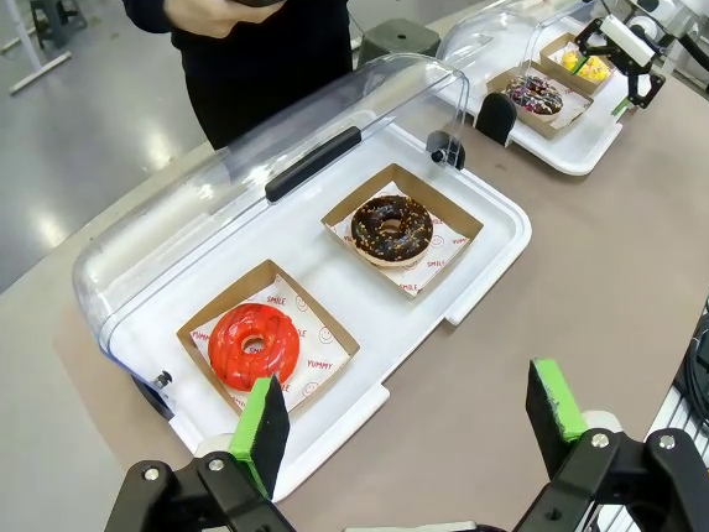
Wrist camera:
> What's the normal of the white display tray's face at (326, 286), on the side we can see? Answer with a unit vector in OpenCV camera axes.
(0.00, -0.51, -0.86)
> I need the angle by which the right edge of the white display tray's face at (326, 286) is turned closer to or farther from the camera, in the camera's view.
4° closer to the camera
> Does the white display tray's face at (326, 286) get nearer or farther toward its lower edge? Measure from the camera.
Nearer
